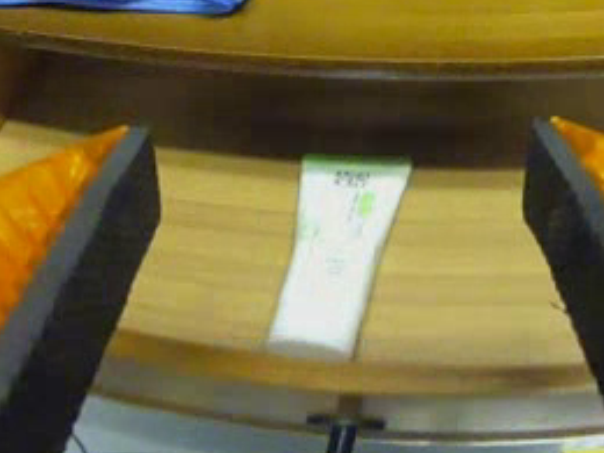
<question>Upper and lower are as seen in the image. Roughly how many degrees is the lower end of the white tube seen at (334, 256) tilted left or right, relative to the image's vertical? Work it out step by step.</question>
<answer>Ends: lower (307, 357); upper (359, 153)
Result: left by 14°</answer>
